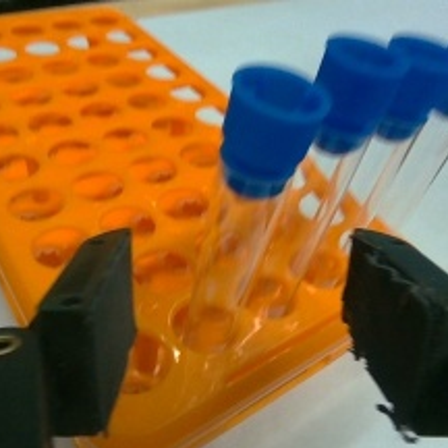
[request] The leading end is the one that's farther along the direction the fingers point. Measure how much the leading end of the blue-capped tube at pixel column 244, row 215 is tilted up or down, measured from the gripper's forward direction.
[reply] 56° down
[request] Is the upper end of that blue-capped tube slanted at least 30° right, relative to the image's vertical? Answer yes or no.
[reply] no
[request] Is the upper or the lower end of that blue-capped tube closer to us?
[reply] upper
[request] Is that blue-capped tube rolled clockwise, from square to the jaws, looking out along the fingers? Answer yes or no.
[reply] yes
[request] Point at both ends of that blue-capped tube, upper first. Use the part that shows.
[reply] column 286, row 70 and column 204, row 352
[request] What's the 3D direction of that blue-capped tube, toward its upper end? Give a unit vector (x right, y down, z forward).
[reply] (0.16, -0.66, -0.73)
